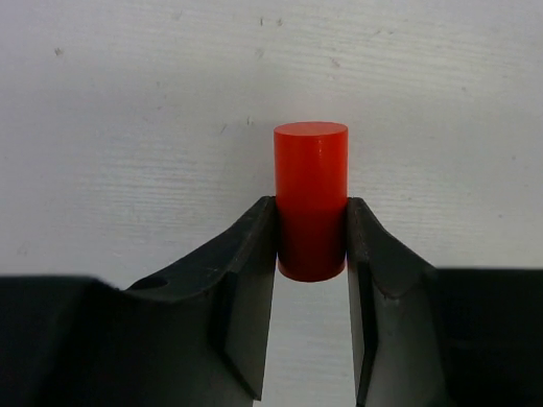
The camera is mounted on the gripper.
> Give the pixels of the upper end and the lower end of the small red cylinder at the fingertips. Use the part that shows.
313,122 and 310,282
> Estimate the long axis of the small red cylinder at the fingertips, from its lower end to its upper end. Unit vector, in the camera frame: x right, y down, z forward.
(-0.02, -0.93, -0.36)
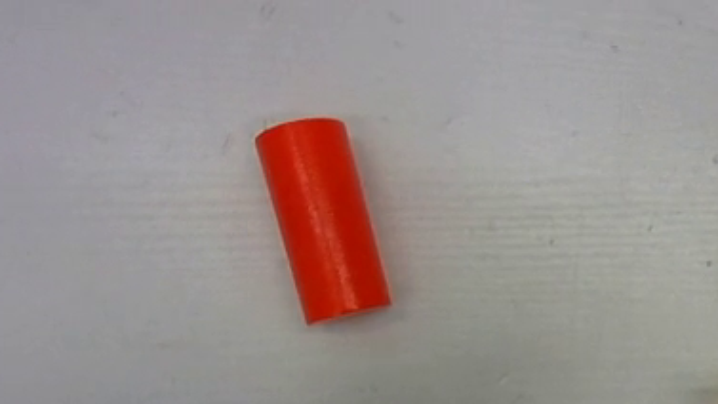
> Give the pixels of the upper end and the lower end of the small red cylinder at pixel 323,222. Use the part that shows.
293,121 and 350,314
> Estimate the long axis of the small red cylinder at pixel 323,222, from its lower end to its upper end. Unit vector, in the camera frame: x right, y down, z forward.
(-0.24, -0.96, 0.16)
